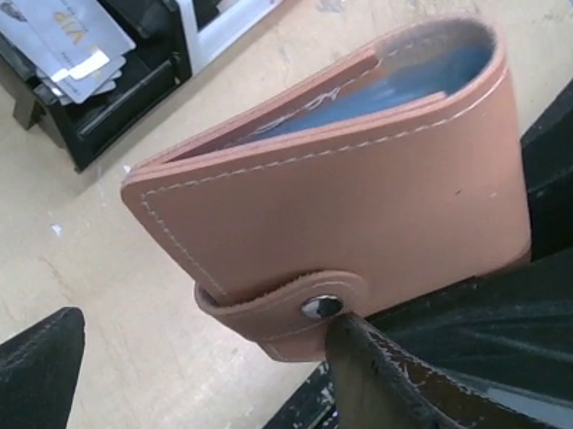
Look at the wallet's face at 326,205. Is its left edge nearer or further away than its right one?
nearer
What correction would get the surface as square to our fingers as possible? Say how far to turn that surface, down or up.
turn it up by 8 deg
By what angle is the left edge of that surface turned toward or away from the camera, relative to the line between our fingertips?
toward the camera by 2 deg
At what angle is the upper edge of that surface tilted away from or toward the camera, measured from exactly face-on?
toward the camera by 54 deg
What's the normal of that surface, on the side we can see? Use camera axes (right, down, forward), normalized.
x=0.09, y=0.81, z=-0.58
